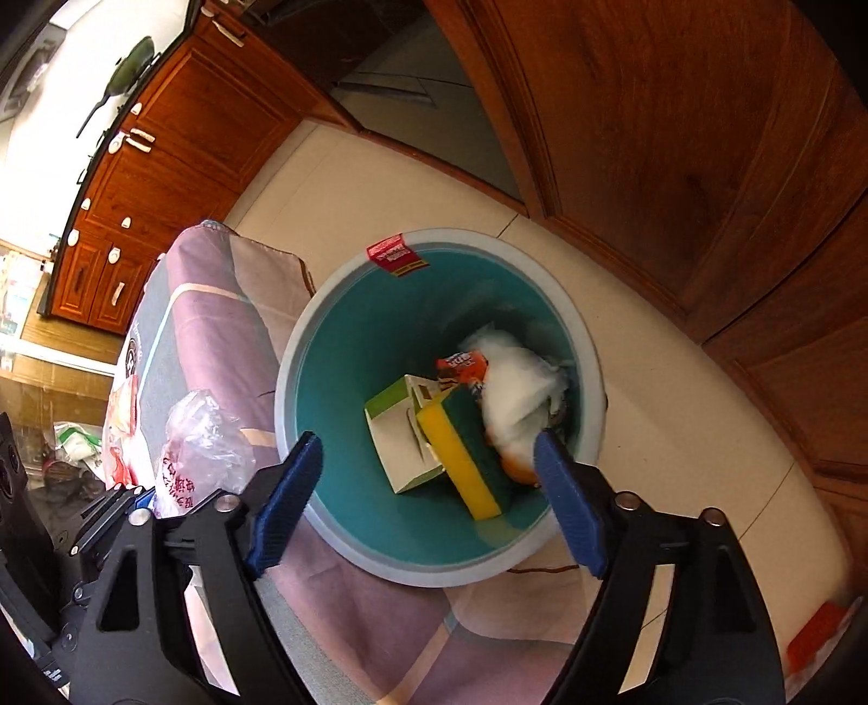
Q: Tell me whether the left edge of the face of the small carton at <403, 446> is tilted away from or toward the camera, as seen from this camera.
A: away
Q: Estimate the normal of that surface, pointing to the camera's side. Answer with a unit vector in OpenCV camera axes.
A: (-0.40, -0.03, -0.91)
